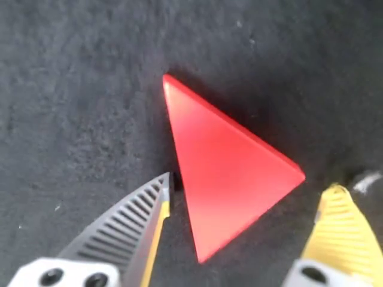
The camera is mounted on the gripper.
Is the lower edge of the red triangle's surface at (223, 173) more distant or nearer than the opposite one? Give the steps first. Normal (right, down, forward): x=0.03, y=0.56, z=-0.83
Result: More distant.
